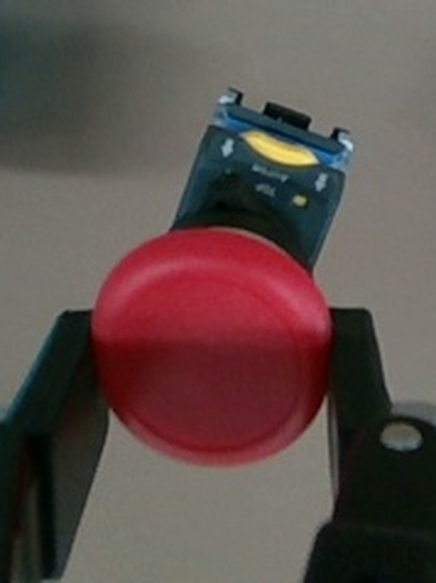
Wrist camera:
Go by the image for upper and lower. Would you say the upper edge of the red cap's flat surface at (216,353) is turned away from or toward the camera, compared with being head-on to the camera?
Toward the camera.

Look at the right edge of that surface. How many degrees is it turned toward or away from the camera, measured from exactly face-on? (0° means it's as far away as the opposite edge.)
5° toward the camera.

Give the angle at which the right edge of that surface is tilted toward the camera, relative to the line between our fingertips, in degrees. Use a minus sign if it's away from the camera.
1

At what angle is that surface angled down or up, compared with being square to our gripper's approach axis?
7° down.

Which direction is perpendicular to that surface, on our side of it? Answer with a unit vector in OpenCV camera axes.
(-0.07, 0.47, -0.88)

